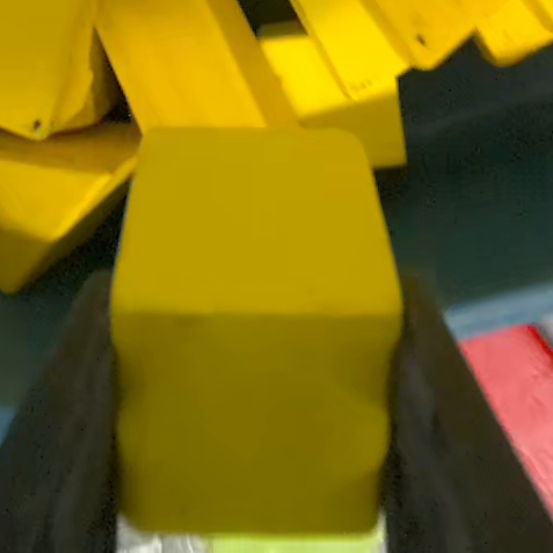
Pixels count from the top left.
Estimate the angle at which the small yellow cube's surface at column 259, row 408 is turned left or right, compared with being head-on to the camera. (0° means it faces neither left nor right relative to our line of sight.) right by 2°
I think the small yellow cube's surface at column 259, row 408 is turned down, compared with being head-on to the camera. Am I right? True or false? true
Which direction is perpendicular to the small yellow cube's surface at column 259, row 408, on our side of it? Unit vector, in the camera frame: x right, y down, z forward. [0.05, 0.55, -0.84]
